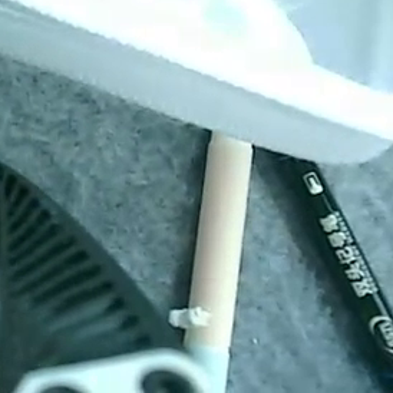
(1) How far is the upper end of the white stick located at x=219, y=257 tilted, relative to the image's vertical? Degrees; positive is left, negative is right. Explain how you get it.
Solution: Ends: upper x=231, y=136; lower x=204, y=390
Result: -6
